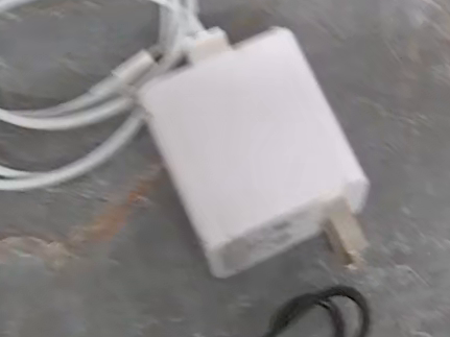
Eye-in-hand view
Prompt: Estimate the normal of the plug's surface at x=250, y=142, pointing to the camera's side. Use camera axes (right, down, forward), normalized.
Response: [-0.08, -0.39, -0.92]

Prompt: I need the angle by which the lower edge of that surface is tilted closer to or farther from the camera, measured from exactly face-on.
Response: 25 degrees closer

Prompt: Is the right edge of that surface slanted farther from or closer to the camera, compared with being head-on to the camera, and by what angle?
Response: 3 degrees closer

